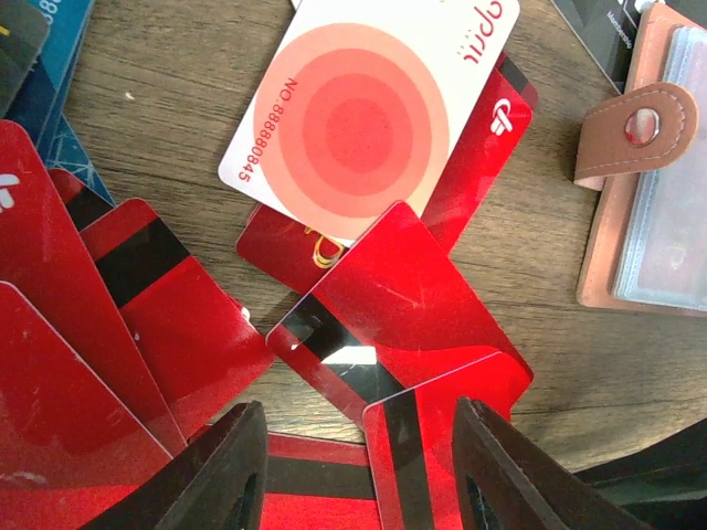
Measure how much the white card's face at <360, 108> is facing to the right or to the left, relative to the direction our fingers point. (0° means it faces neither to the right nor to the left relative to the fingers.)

23 degrees to the right

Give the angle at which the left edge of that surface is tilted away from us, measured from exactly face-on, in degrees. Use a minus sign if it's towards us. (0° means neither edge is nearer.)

-23

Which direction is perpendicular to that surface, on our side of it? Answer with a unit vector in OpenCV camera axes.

(0.37, 0.16, -0.92)

